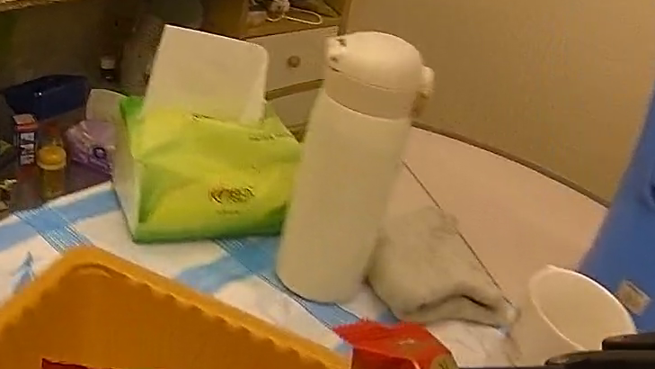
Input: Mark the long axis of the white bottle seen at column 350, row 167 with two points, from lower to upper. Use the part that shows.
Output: column 304, row 298 and column 390, row 35
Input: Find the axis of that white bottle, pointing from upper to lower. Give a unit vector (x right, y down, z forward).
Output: [-0.28, 0.84, 0.47]
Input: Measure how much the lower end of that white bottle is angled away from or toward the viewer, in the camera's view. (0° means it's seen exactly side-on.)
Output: away by 27 degrees
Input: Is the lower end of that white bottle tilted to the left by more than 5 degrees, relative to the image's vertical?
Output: yep
